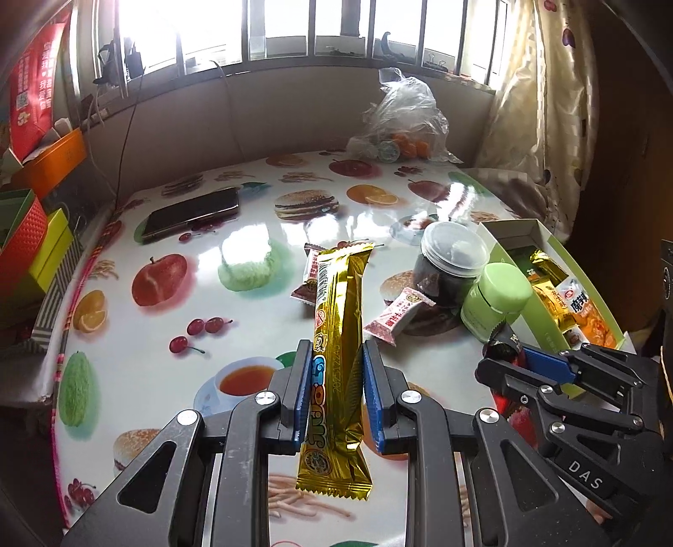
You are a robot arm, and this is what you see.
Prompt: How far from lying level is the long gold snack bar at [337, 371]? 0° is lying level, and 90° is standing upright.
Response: 15 degrees

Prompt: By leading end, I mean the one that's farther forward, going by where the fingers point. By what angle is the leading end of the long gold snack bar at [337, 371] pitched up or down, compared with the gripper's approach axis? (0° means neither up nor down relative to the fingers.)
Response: up by 48 degrees

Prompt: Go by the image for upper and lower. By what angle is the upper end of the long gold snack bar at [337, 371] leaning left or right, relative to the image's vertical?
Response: right by 2 degrees

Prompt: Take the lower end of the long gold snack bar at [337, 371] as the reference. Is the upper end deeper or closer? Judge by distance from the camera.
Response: deeper

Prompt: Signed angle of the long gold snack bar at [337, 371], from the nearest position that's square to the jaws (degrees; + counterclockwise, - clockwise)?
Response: -3

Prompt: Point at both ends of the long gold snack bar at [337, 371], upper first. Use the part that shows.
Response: [340, 242] and [332, 498]

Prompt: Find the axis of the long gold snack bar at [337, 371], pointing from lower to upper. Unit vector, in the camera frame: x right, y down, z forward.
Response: [0.03, -0.88, 0.48]

